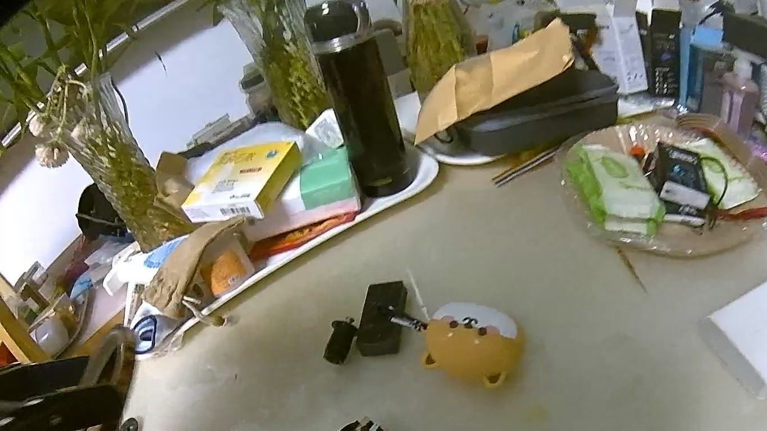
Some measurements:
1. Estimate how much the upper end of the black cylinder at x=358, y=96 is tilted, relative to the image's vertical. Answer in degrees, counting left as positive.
18
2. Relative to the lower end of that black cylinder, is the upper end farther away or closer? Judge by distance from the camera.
Closer.
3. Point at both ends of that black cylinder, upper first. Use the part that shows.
x=327, y=1 and x=389, y=195
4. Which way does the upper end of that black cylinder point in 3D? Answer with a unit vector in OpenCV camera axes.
x=-0.27, y=-0.79, z=-0.55
